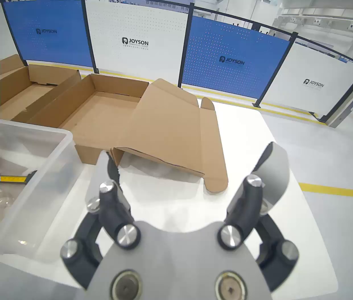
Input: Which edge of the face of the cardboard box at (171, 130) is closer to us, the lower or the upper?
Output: lower
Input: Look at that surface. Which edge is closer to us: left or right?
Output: left
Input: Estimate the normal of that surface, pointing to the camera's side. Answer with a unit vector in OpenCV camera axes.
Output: [0.40, -0.60, -0.69]
